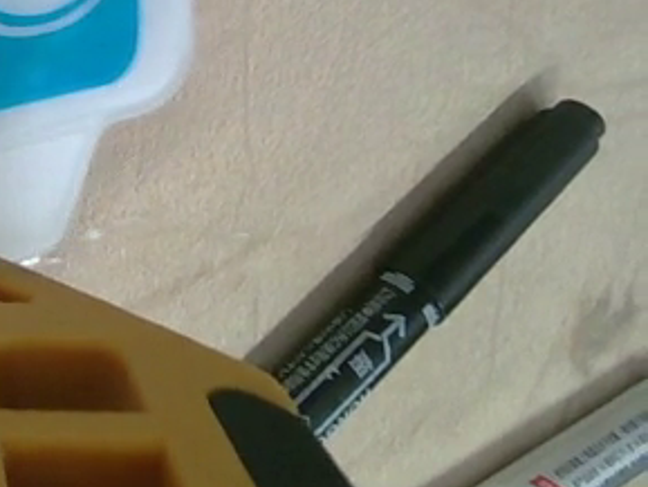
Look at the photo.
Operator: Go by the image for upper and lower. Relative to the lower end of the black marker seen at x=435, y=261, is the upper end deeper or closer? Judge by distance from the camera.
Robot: Deeper
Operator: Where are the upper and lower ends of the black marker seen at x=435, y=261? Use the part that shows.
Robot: x=587, y=106 and x=292, y=407
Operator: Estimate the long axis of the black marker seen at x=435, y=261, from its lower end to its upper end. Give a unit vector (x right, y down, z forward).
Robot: [0.62, -0.61, 0.49]
